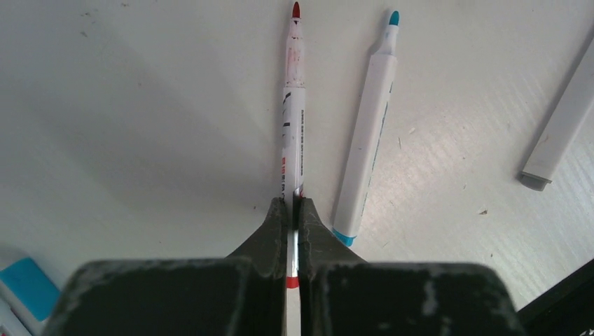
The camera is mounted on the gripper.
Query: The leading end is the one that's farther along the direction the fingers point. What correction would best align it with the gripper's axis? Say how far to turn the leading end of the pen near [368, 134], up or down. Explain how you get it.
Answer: Ends: upper [397, 11]; lower [341, 244]
Axis, lower to upper (right, down, forward): x=0.19, y=-0.96, z=-0.21
Fingers: x=0.00, y=-0.77, z=0.64
Result: turn it down by 52°
